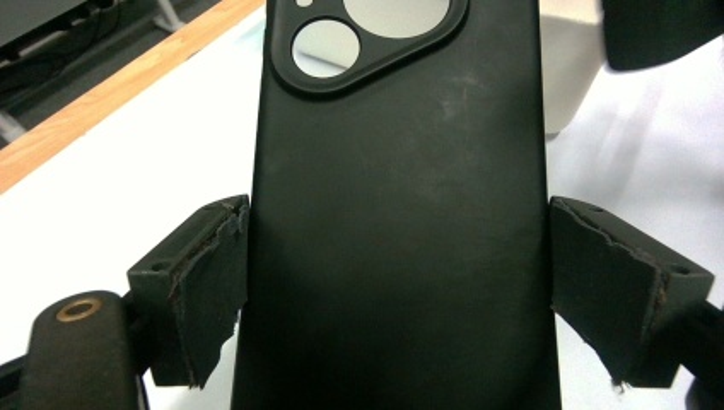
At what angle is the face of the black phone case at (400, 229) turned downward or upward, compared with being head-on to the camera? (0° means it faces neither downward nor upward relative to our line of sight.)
6 degrees upward.
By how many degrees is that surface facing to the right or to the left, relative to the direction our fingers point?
5 degrees to the left.
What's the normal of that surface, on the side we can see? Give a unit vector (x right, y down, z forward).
(-0.07, -0.17, -0.98)
